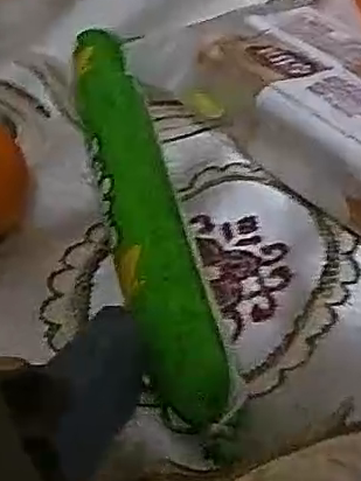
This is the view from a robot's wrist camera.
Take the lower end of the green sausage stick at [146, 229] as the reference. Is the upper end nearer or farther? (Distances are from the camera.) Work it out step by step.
Ends: upper [89, 29]; lower [209, 427]
Axis, lower to upper (right, down, forward): [-0.23, -0.69, 0.69]
Result: farther
